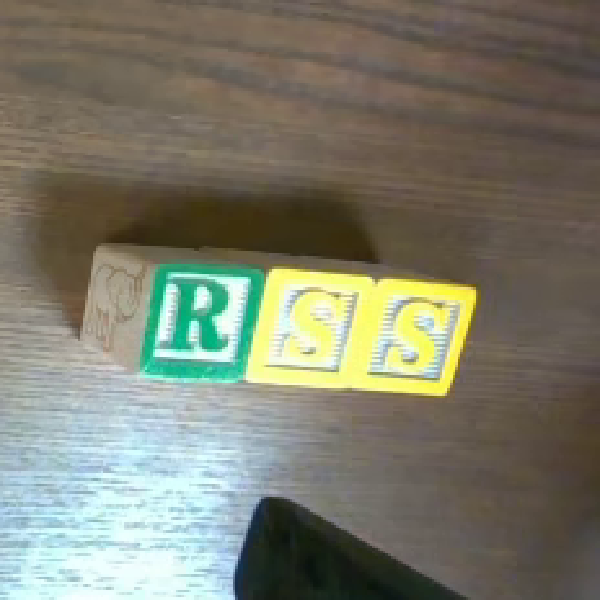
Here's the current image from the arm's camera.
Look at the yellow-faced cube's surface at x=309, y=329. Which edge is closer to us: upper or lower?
upper
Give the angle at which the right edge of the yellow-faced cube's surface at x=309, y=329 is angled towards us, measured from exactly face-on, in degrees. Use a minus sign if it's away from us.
-41
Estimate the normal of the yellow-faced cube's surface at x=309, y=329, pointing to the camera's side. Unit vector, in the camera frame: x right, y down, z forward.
x=0.63, y=0.22, z=-0.74
